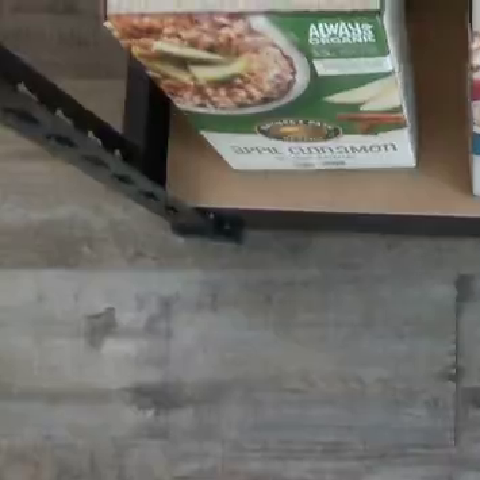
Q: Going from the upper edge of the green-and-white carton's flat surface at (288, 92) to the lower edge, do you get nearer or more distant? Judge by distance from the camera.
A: More distant.
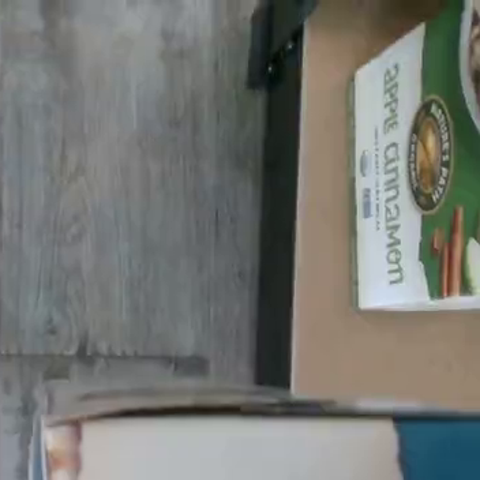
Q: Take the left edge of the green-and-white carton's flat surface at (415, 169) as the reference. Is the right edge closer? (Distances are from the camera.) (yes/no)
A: Yes.
